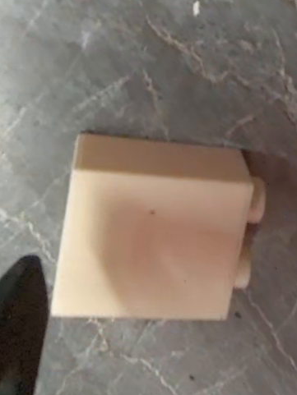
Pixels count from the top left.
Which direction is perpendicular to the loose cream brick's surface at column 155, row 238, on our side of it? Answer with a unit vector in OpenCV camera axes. x=0.04, y=0.52, z=-0.85
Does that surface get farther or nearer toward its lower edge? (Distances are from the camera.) farther
